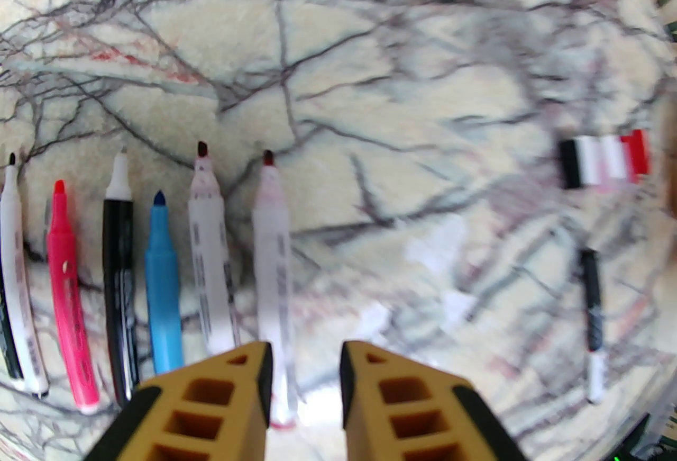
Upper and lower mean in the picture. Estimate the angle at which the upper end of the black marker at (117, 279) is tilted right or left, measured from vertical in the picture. left by 2°
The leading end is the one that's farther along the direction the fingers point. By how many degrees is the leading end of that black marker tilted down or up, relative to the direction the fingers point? up by 55°
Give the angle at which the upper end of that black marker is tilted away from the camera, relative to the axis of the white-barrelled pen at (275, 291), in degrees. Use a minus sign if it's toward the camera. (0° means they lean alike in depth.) -4
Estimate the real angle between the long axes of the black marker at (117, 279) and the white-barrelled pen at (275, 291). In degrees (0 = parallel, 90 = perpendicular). 5°
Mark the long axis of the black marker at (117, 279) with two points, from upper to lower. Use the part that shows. (122, 148) and (131, 406)
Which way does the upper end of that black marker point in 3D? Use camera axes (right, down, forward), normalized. (0.01, -1.00, -0.01)
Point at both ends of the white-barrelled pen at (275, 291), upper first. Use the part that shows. (266, 150) and (288, 426)
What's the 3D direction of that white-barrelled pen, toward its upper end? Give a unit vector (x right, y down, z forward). (-0.08, -1.00, 0.01)
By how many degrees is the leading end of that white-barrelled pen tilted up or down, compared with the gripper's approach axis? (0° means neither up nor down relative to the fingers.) up by 54°
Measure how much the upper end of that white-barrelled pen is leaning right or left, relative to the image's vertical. left by 5°
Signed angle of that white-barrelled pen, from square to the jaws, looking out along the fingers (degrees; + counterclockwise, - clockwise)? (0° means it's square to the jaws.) 5
